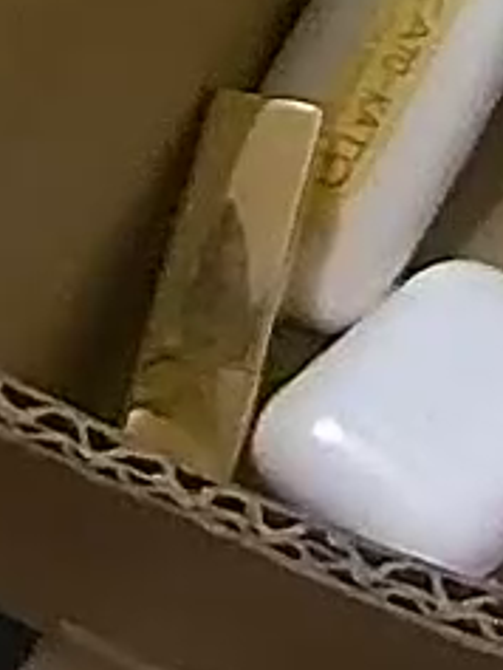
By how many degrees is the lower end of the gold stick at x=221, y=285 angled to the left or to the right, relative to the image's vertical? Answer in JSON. {"direction": "left", "degrees": 15}
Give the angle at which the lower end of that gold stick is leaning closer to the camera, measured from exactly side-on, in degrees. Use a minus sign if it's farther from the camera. -6
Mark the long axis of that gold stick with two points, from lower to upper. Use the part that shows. x=171, y=472 and x=269, y=95
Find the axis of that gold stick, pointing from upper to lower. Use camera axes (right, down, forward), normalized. x=-0.22, y=0.97, z=0.13
